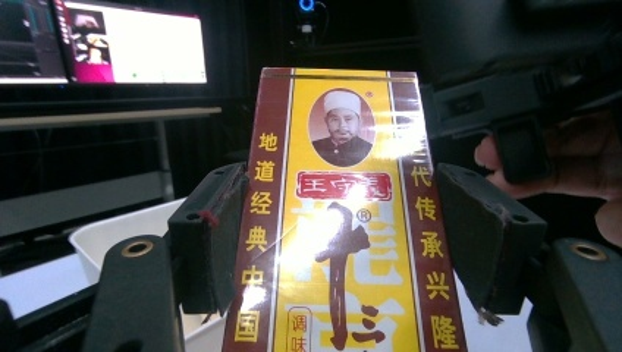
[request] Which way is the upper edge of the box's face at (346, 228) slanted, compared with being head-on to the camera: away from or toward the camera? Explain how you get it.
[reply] Normal (right, down, forward): x=0.02, y=-0.50, z=-0.87
Result: away
